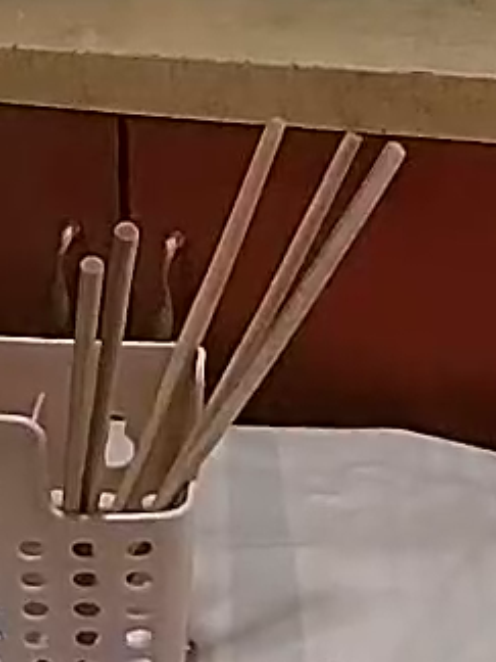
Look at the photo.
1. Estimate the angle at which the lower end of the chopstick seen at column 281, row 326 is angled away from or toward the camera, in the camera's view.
10 degrees away.
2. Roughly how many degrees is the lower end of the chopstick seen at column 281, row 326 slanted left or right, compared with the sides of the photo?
35 degrees left.
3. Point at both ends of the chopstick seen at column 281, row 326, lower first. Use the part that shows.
column 154, row 503 and column 402, row 145
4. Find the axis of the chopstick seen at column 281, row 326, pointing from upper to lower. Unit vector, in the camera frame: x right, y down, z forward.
(-0.56, 0.81, 0.18)
